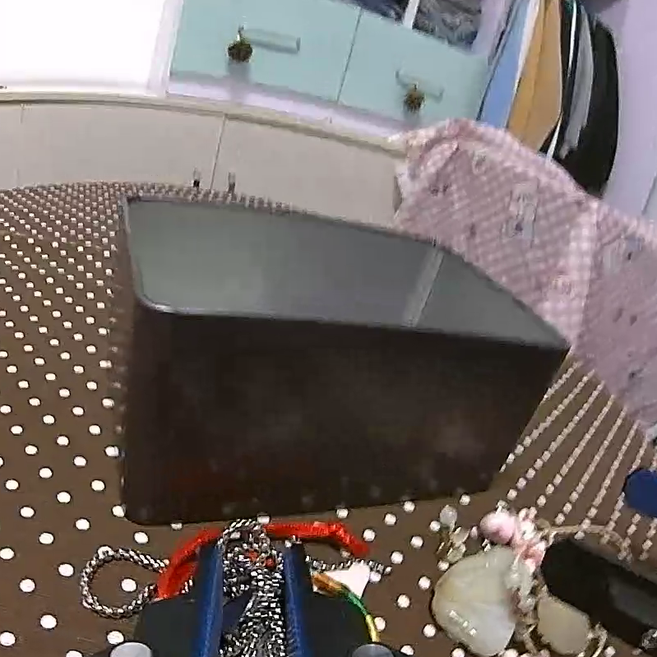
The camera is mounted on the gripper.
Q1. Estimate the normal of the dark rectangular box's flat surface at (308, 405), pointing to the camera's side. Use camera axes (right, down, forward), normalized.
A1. (0.38, 0.50, -0.78)

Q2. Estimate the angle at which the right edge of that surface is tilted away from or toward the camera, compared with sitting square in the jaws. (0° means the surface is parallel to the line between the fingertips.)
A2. away from the camera by 16°

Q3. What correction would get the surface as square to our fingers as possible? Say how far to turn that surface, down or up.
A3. turn it up by 27°

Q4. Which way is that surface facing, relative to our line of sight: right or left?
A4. right

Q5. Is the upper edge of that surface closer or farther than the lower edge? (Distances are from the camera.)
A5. closer

